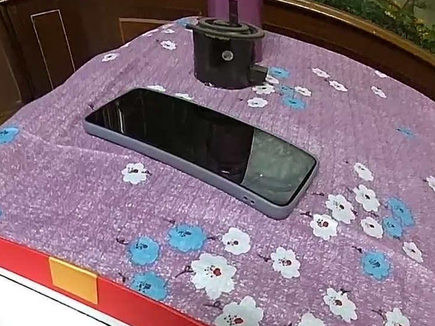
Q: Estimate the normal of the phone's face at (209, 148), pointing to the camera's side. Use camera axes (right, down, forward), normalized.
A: (0.11, -0.79, -0.60)
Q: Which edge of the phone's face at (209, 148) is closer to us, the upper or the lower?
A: The lower edge
